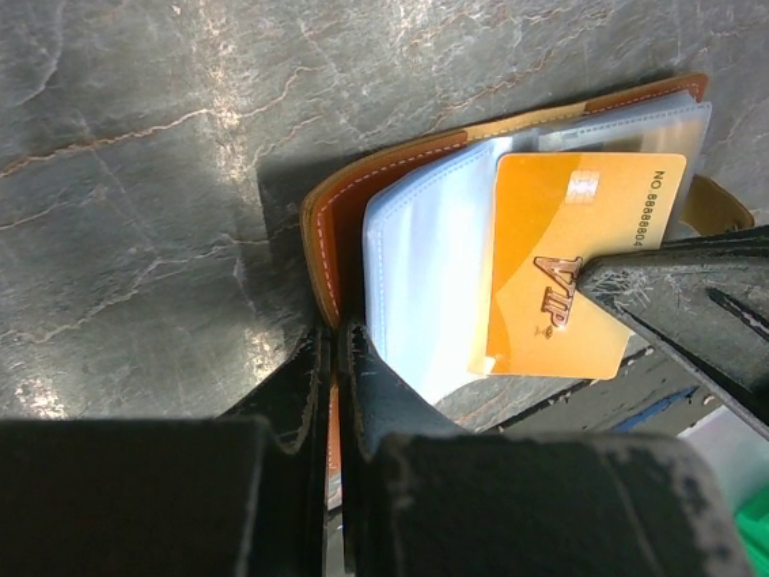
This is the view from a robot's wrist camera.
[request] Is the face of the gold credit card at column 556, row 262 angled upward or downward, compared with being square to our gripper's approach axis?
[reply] Up.
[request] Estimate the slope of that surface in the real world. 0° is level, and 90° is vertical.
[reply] 31°.
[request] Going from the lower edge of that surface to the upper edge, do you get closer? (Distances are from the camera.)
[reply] Yes.
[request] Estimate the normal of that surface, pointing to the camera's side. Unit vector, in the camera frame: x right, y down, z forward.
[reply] (0.03, 0.54, -0.84)
